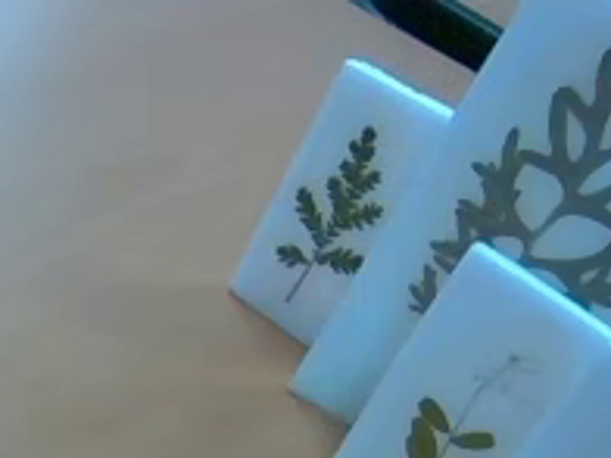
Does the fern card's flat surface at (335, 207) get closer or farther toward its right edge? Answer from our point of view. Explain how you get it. Normal (right, down, forward): [-0.54, 0.12, -0.83]
Result: Closer.
